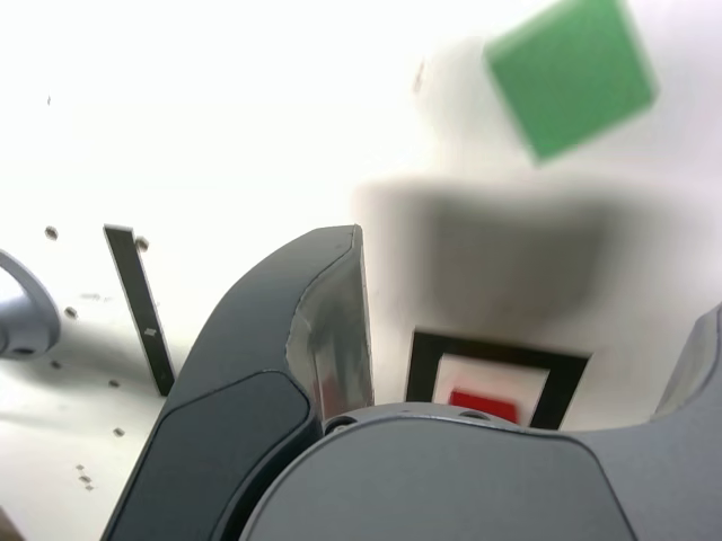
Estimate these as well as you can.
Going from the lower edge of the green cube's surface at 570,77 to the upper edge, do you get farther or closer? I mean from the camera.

closer

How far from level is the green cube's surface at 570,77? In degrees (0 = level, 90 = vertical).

1 degree

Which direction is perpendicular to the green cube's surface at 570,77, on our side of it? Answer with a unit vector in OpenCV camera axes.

[-0.20, 0.52, -0.83]

